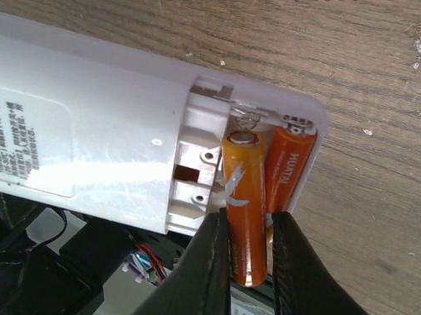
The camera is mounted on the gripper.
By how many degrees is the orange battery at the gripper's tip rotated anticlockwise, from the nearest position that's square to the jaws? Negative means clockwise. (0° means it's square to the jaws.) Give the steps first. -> Ends: upper <240, 130>; lower <251, 287>
Axis, lower to upper (right, down, forward): x=-0.10, y=-0.89, z=-0.44
Fingers: x=0.14, y=-0.54, z=0.83
Result: 2
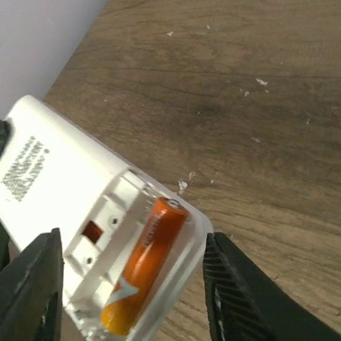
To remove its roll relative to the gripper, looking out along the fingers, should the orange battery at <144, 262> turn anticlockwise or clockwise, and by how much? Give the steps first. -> Ends: upper <173, 199>; lower <112, 333>
Axis, lower to upper (right, down, forward): x=0.42, y=-0.91, z=-0.07
Fingers: x=-0.06, y=-0.52, z=0.85
Result: turn it 27 deg anticlockwise
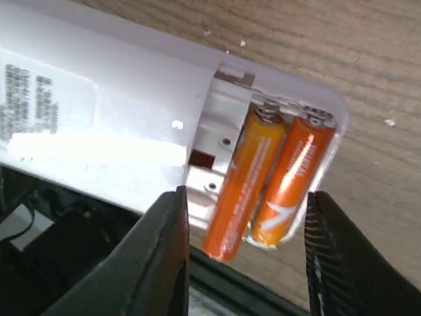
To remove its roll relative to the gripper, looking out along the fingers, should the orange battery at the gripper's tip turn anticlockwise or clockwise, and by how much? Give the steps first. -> Ends: upper <273, 104>; lower <214, 259>
Axis, lower to upper (right, down, forward): x=0.28, y=-0.82, z=-0.49
Fingers: x=0.11, y=-0.60, z=0.79
Result: turn it 19 deg anticlockwise
